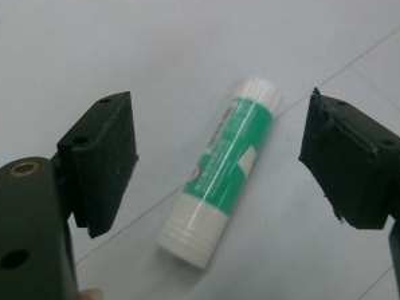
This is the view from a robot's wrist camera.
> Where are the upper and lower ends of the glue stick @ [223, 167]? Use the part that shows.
[266, 81] and [178, 256]
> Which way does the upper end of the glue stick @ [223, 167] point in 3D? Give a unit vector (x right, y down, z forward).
(0.46, -0.84, 0.29)
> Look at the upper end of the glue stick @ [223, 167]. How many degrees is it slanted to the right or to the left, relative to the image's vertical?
27° right
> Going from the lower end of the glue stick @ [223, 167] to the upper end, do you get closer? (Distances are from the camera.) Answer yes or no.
No
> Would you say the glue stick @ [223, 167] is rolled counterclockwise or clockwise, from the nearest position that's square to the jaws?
CW
